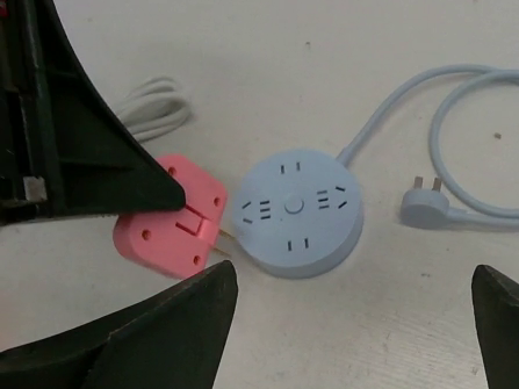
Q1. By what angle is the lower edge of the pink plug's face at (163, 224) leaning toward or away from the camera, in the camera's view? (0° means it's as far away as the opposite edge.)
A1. 4 degrees toward

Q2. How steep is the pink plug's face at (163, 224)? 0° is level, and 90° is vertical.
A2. 64 degrees

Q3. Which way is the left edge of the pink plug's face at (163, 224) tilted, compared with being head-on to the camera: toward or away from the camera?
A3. toward

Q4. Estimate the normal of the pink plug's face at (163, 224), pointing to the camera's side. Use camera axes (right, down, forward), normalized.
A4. (0.71, -0.10, -0.70)

